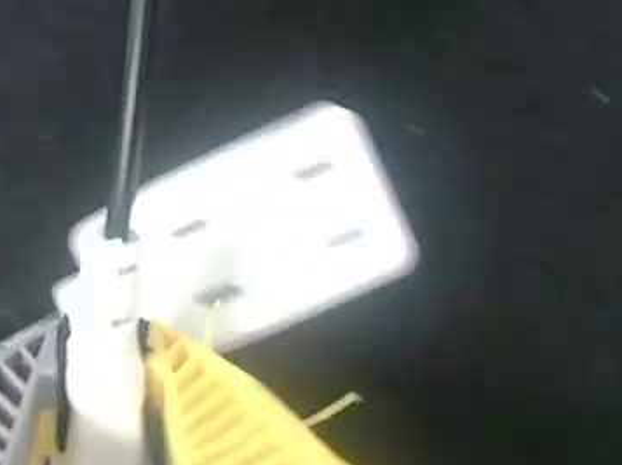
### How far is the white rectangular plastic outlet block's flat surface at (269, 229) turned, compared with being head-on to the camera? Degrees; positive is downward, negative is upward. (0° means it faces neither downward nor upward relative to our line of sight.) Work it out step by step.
Normal (right, down, forward): (0.15, 0.01, -0.99)
Result: 0

